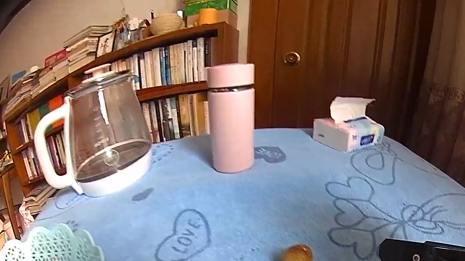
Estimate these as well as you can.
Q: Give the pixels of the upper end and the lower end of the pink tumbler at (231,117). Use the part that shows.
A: (231,63) and (234,173)
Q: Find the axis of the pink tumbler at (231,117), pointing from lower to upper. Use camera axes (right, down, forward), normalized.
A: [-0.05, -0.96, -0.28]
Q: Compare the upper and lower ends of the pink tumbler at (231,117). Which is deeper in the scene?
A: lower
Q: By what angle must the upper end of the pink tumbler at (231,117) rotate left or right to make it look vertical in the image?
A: turn it 1 degree right
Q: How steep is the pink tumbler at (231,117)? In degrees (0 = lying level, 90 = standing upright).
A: 90 degrees
